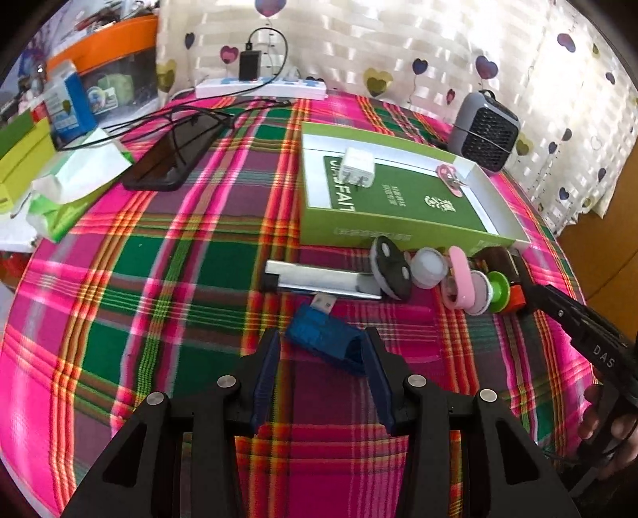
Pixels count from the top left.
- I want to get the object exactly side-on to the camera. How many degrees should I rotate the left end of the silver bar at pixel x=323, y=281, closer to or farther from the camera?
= turn it farther from the camera by 11°
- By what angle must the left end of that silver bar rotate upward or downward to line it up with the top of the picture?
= turn it down by 9°
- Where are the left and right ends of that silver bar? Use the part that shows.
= x=264, y=272 and x=382, y=290
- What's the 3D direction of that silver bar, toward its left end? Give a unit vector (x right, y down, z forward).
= (-0.97, -0.16, -0.15)
